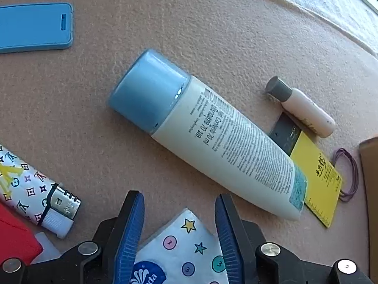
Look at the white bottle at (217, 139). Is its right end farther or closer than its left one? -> farther
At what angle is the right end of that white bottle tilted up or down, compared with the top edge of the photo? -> down by 39°
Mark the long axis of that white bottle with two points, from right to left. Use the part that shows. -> (304, 210) and (128, 69)
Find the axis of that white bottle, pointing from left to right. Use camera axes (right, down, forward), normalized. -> (0.77, 0.59, 0.25)
